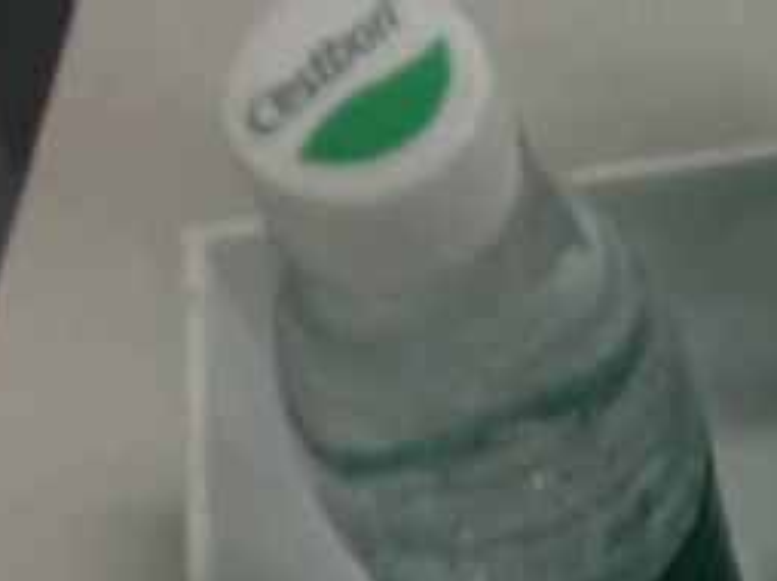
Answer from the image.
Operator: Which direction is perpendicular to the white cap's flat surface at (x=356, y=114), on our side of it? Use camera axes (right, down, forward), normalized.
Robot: x=-0.26, y=-0.54, z=-0.80
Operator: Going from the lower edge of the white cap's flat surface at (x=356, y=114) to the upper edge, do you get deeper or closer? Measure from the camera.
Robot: Deeper
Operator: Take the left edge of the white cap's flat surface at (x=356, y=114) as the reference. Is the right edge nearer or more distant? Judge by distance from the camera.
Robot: Nearer
